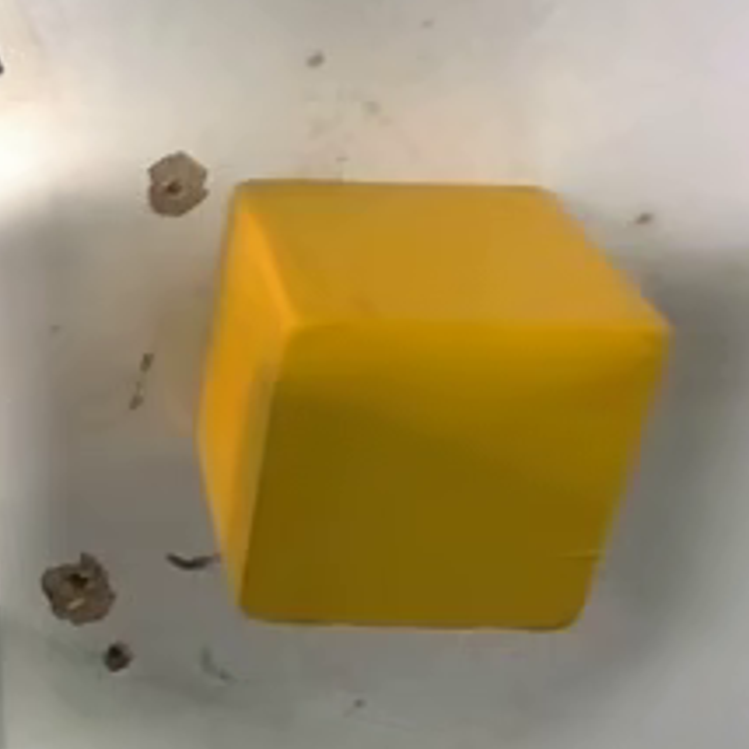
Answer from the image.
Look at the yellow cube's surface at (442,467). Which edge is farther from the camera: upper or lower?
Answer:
The lower edge
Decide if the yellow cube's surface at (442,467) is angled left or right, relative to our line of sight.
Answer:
Right
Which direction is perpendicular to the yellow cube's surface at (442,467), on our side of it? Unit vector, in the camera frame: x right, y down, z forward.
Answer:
x=0.21, y=0.44, z=-0.87
